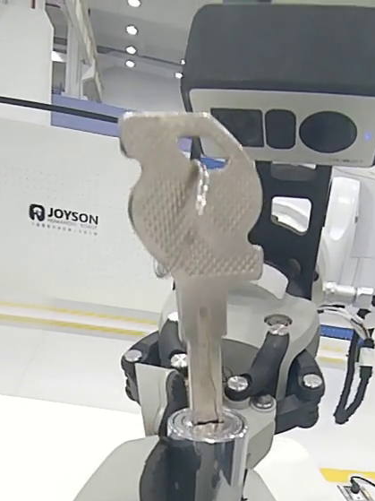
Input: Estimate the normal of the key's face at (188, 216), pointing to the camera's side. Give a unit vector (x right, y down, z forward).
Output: x=0.10, y=-0.05, z=-0.99
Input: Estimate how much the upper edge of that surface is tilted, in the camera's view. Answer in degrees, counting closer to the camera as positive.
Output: -7
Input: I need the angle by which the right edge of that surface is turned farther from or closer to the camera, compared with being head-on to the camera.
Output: 6° farther.
